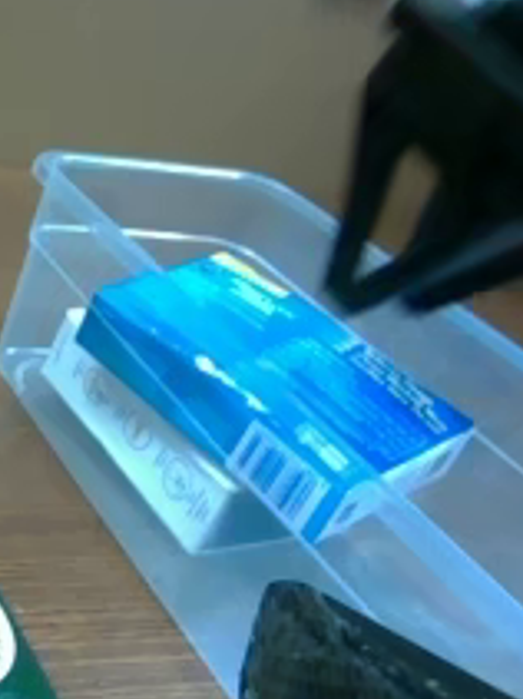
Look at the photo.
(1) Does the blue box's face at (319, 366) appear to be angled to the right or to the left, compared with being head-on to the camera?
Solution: right
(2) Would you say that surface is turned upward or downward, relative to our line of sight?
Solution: up
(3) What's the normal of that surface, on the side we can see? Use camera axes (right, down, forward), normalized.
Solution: x=0.45, y=-0.80, z=-0.41
